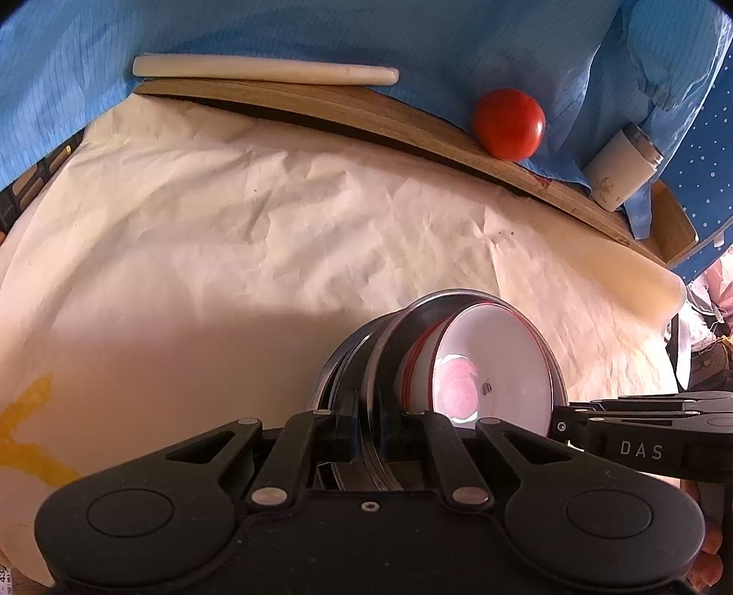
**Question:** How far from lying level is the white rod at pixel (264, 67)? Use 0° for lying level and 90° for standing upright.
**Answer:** 4 degrees

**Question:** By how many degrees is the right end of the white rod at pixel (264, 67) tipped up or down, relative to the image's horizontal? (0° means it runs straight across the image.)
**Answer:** Down by 4 degrees

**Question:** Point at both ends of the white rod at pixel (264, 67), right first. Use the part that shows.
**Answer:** (396, 88) and (131, 71)

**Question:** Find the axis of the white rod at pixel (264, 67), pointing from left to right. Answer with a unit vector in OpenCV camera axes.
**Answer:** x=0.93, y=-0.01, z=0.37

